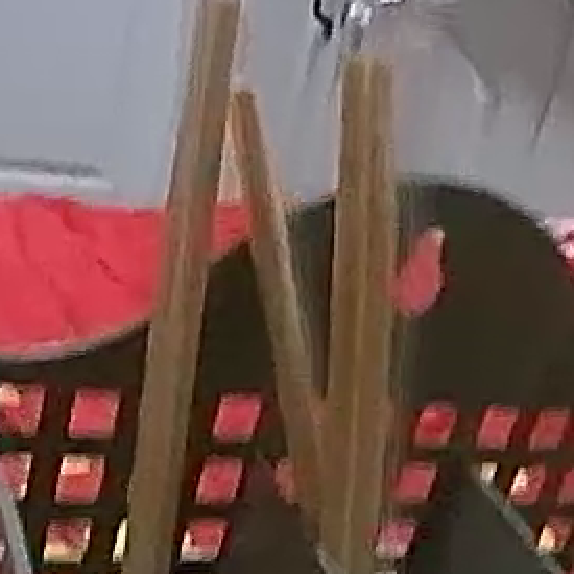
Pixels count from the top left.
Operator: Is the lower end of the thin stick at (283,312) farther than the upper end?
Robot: Yes
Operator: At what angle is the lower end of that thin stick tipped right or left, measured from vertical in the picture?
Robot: Right by 10 degrees
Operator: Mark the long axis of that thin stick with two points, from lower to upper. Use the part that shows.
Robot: (324,538) and (241,86)
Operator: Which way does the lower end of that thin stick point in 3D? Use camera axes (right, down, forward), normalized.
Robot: x=0.17, y=0.95, z=0.25
